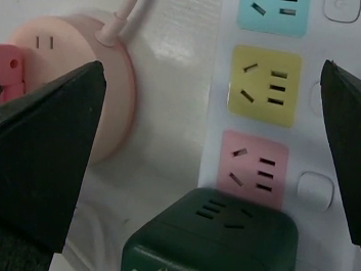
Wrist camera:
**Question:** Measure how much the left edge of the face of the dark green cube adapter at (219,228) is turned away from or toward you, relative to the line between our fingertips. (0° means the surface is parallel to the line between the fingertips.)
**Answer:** toward by 6 degrees

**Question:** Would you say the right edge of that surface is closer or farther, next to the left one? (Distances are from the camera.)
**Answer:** farther

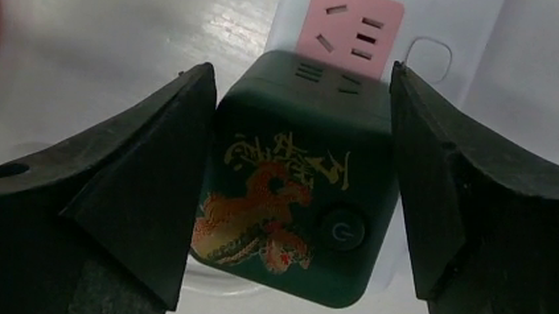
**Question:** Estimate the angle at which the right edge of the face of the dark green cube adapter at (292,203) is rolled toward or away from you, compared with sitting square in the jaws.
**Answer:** toward by 5 degrees

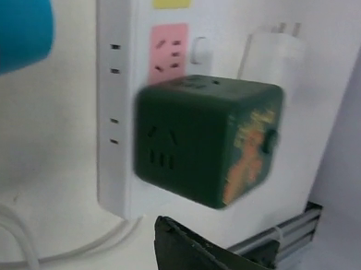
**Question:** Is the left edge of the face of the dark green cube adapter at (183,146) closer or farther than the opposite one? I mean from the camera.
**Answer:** farther

